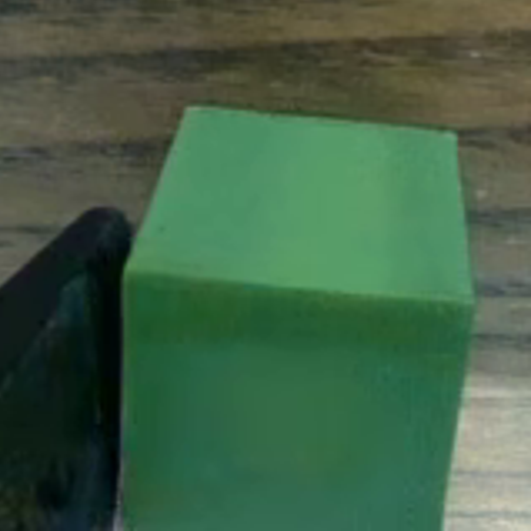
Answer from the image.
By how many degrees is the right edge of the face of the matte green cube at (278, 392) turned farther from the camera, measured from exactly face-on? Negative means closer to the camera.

-6

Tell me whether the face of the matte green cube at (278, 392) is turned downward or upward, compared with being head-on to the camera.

Down.

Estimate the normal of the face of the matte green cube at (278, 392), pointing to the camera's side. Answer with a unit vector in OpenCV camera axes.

x=-0.10, y=0.52, z=-0.85

